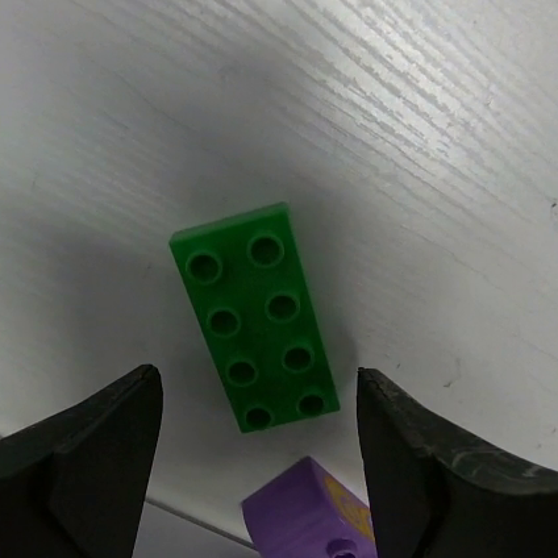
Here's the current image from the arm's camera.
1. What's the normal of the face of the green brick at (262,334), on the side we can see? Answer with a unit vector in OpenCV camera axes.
x=0.01, y=0.36, z=-0.93
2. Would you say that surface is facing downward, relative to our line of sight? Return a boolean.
True
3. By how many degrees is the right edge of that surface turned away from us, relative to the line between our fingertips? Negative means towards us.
1
